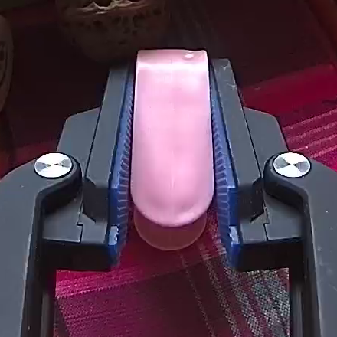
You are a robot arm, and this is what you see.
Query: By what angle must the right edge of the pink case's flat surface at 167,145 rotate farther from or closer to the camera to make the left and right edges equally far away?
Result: turn it closer to the camera by 4°
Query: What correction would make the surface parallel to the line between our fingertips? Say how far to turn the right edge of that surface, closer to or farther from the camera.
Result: turn it closer to the camera by 3°
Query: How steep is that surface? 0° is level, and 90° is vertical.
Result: 5°
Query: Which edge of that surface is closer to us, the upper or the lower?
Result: the lower edge
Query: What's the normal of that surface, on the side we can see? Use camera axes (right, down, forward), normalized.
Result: (0.06, -0.32, -0.95)
